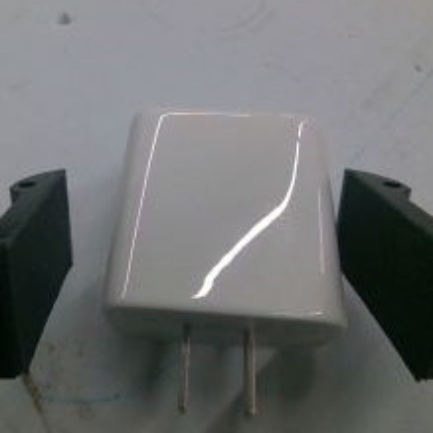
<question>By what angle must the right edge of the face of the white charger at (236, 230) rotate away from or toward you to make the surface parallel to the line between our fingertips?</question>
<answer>turn it 1 degree away from me</answer>
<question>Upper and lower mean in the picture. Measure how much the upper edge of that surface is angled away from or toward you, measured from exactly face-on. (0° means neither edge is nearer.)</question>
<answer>24 degrees away from me</answer>
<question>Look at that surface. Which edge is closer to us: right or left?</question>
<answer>the left edge</answer>
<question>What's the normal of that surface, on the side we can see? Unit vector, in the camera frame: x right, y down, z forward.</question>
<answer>(0.09, -0.44, -0.90)</answer>
